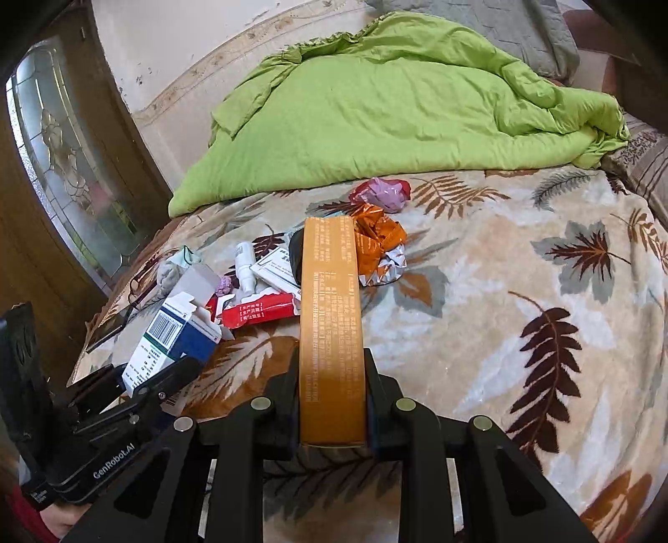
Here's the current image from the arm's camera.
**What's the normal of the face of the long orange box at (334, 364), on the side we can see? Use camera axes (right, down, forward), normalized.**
(0.07, -0.36, -0.93)

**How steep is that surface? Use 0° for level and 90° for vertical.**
35°

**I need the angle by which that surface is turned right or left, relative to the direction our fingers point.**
4° right

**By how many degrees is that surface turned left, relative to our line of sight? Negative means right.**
-4

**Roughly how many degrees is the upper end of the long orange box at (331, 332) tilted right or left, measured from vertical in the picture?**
4° left

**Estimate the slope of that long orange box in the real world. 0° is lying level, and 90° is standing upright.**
28°

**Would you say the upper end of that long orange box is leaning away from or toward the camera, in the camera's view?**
away from the camera

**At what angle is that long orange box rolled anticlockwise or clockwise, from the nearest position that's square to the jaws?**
5° anticlockwise

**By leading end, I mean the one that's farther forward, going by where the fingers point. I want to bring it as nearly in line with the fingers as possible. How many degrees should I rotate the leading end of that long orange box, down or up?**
turn it 57° down

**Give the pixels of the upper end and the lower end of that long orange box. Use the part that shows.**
(323, 216) and (339, 447)

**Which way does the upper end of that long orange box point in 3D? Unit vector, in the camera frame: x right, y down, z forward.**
(-0.07, -0.92, 0.38)

